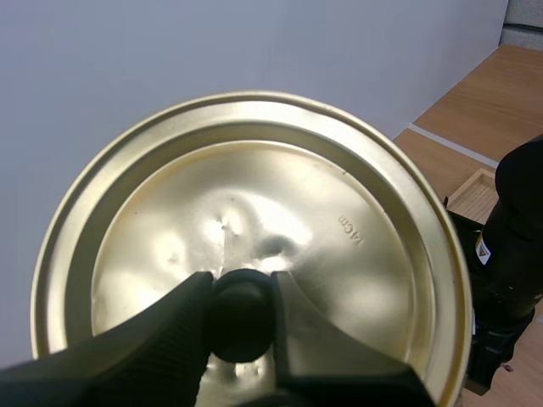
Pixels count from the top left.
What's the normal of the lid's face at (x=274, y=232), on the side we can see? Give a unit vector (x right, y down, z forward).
x=-0.09, y=-0.05, z=-1.00
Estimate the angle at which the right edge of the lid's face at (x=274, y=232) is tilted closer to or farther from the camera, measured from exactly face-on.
4° closer to the camera
